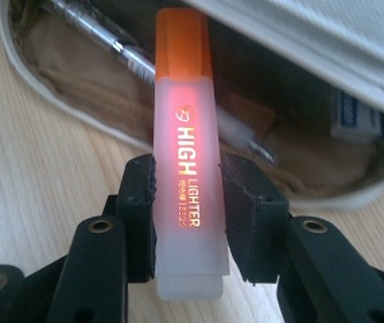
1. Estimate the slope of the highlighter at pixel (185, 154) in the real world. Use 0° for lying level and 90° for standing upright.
2°
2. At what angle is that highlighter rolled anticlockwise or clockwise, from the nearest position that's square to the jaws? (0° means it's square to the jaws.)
Anticlockwise by 3°
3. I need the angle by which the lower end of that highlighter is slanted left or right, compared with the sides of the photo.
Right by 4°
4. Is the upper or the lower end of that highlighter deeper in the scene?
Upper
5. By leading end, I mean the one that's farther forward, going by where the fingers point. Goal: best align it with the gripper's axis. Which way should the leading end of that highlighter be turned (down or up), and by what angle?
Turn it down by 52°
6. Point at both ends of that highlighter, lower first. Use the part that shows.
(195, 299) and (175, 7)
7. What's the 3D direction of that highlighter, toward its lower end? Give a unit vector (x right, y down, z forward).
(0.07, 0.94, -0.34)
